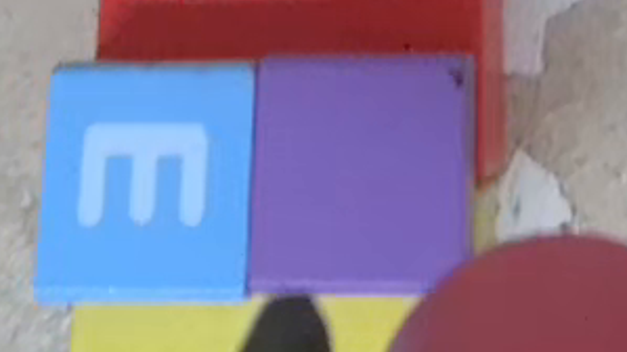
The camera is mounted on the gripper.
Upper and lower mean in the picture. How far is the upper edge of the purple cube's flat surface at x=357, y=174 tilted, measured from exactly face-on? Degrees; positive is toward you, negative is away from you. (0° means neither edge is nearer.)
5

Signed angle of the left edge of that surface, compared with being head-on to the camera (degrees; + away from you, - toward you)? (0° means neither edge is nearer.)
11

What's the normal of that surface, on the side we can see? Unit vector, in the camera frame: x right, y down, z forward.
x=-0.21, y=0.09, z=-0.97

